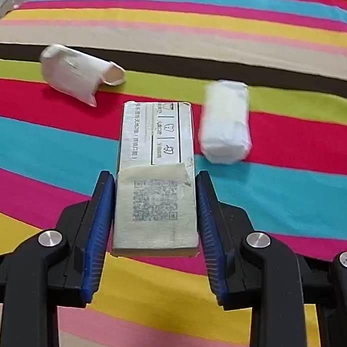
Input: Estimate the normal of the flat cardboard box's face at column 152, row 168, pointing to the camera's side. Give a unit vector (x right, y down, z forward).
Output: x=-0.08, y=-0.45, z=-0.89
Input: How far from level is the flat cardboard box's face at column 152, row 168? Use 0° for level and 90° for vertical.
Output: 9°.
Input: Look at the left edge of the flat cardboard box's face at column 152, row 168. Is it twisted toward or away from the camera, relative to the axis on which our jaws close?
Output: Away.
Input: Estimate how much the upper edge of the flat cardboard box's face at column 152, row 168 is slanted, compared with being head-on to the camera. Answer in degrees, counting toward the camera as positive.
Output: -28
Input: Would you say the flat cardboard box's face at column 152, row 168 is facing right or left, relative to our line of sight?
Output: Left.
